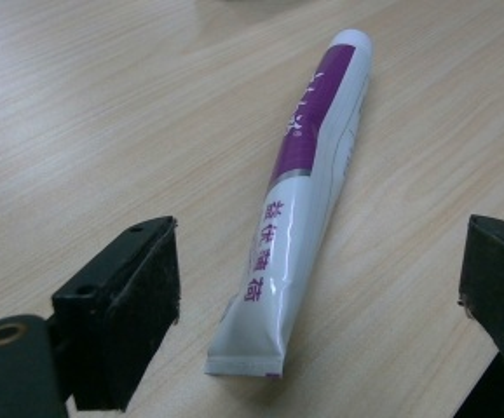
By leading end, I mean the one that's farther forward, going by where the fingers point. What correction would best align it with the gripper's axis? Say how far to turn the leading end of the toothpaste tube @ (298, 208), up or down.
Turn it down by 34 degrees.
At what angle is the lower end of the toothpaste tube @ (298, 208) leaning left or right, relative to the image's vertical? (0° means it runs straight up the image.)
Left by 18 degrees.
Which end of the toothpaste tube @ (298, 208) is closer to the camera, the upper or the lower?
The lower end.
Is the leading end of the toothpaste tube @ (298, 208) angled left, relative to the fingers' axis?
No.
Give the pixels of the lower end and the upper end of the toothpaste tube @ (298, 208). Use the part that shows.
(240, 384) and (356, 30)
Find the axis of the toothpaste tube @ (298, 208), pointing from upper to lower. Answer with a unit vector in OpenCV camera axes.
[-0.32, 0.77, -0.55]
